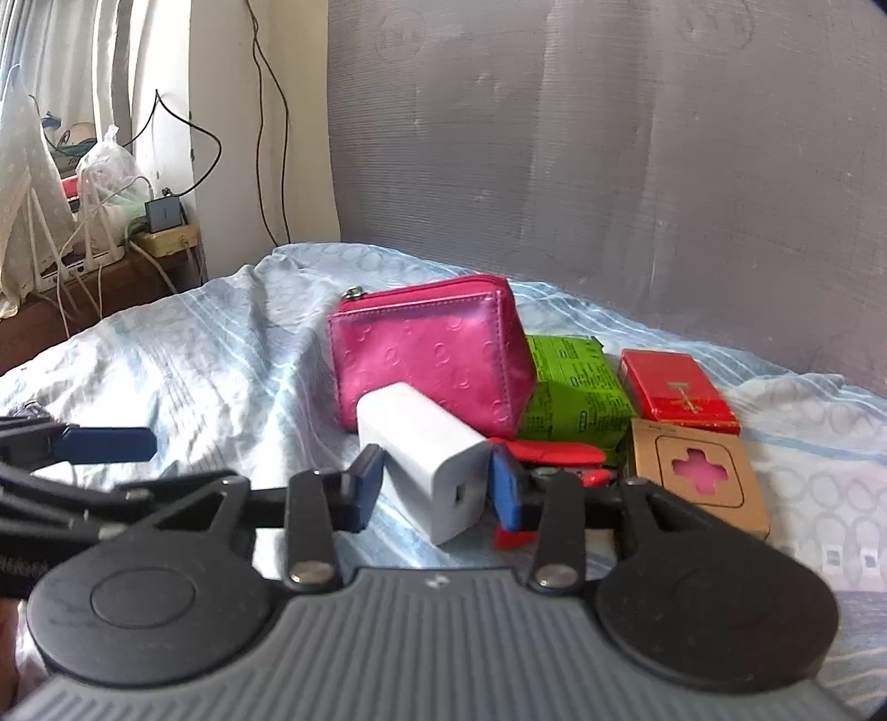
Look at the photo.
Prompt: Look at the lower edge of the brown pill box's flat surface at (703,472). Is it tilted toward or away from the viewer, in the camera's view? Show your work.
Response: Normal (right, down, forward): [0.03, -0.85, -0.52]
Result: Toward

